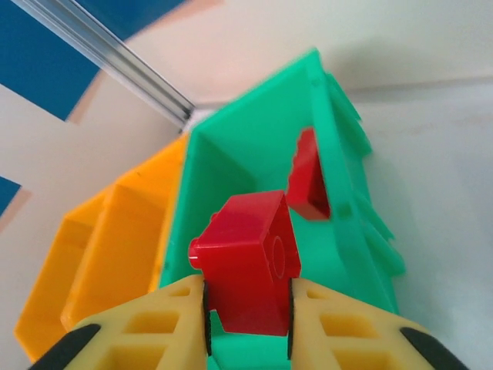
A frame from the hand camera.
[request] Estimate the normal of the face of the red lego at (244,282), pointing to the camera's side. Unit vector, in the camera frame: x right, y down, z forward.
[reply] (-0.22, 0.39, -0.90)
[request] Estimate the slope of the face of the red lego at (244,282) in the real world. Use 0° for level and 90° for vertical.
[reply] 60°
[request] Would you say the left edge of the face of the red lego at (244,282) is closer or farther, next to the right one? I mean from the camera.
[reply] Farther
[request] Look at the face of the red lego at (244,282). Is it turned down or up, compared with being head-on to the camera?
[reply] Down
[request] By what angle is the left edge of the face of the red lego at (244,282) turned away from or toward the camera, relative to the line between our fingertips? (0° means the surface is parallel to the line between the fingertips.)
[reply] 12° away from the camera
